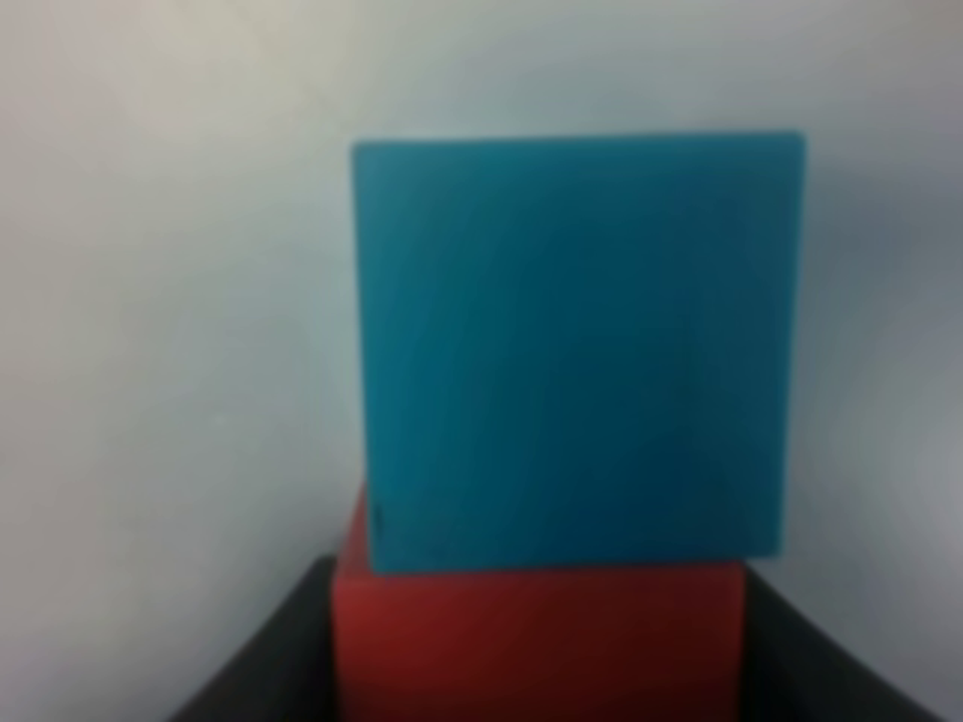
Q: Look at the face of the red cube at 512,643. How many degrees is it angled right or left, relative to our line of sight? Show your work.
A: Normal (right, down, forward): (0.03, 0.22, -0.97)
Result: Right by 4°.
